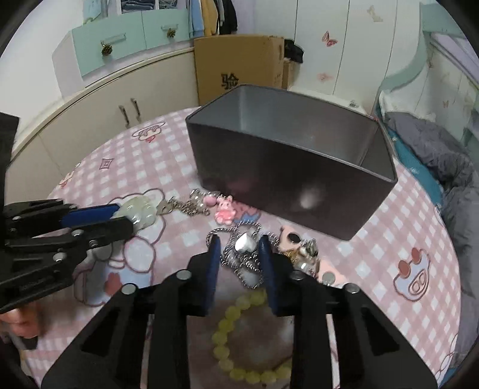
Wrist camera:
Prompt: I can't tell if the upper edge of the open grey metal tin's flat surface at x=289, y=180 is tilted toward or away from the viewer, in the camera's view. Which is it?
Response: Toward.

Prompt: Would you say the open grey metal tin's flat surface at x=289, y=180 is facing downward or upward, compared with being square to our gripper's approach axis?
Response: Down.

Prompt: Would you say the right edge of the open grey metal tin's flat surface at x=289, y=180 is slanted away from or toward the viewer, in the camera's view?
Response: Toward.

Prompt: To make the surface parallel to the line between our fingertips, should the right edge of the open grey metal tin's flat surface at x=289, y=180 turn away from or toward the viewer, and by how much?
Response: Turn it away from the viewer by 26 degrees.

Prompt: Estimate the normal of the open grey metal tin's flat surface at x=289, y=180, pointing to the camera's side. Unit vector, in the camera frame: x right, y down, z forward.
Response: x=-0.44, y=0.70, z=-0.57

